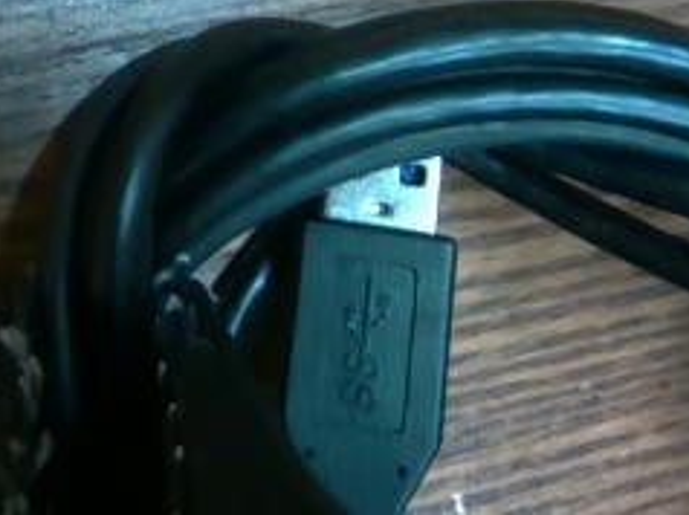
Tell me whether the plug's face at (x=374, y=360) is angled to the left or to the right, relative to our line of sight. Right.
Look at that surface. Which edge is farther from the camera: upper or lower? Lower.
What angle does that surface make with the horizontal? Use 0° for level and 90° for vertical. 13°.
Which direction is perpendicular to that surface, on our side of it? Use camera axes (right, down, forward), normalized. [0.19, 0.13, -0.97]
